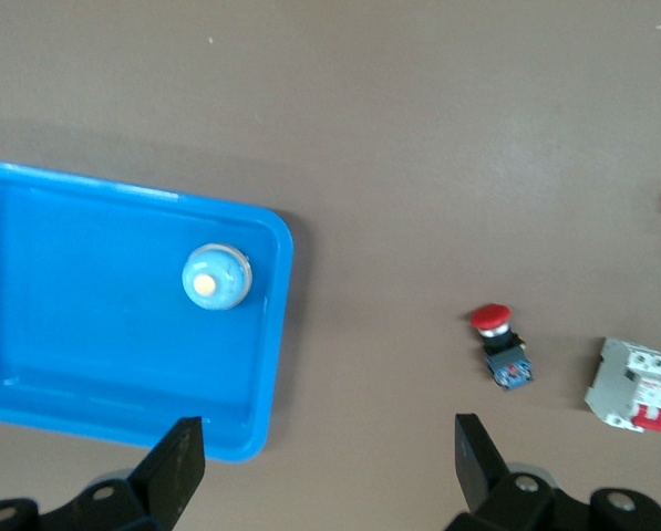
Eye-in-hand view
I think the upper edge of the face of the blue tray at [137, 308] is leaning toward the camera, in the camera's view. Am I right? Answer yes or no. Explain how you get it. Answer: Normal (right, down, forward): (-0.10, 0.19, -0.98)
Result: Yes
